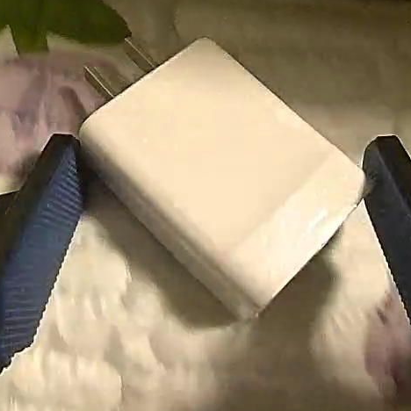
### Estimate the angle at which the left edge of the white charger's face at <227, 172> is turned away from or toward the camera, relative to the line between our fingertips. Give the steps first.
Normal (right, down, forward): [0.04, -0.27, -0.96]
Line between the fingertips: [1.00, 0.01, -0.02]
Result: 3 degrees toward

